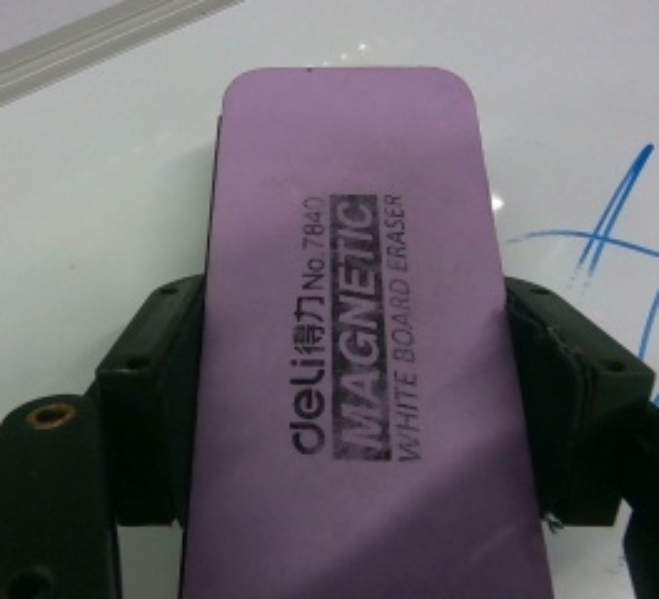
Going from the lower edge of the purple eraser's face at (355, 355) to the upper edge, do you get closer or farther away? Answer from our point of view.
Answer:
Farther away.
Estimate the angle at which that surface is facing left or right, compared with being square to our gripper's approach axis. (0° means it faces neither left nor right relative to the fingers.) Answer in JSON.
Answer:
{"direction": "none", "degrees": 0}
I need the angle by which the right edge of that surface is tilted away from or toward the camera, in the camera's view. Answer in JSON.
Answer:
{"direction": "away", "degrees": 6}
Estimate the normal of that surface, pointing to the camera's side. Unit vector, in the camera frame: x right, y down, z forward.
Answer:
[0.05, -0.37, -0.93]
